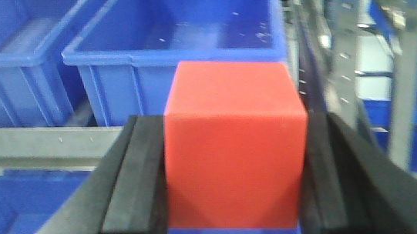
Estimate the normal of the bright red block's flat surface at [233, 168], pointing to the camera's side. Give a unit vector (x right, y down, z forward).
(0.01, 0.61, -0.79)
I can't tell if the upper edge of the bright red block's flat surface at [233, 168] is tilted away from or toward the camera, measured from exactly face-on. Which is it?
Toward.
